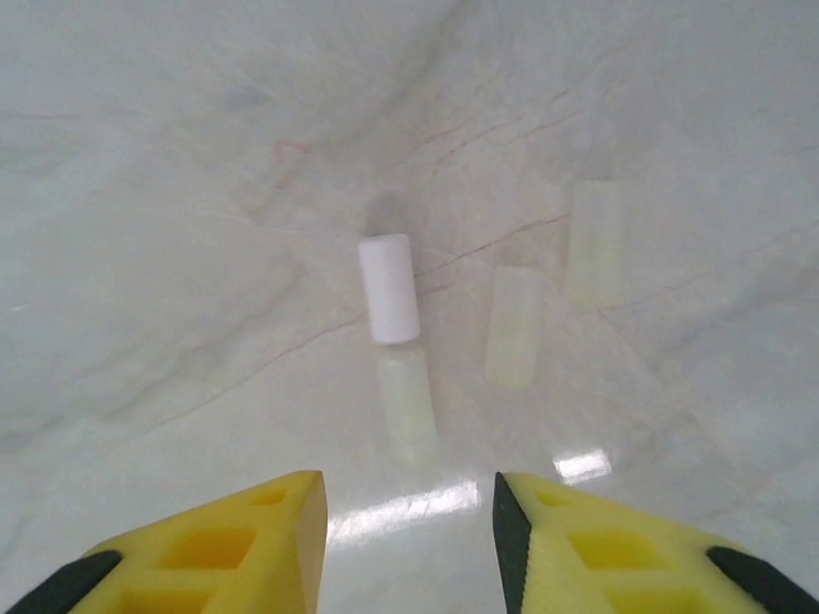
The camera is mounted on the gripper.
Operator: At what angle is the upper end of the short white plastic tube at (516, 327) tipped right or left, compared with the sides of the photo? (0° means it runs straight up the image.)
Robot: 7° right.
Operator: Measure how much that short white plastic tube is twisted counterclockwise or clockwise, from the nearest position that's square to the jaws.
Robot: 5° clockwise.
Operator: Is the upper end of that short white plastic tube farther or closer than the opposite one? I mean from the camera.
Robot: Closer.
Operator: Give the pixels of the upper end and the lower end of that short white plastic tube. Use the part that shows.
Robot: (523, 268) and (508, 387)
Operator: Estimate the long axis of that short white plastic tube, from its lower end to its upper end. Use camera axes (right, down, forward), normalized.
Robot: x=0.07, y=-0.96, z=-0.26
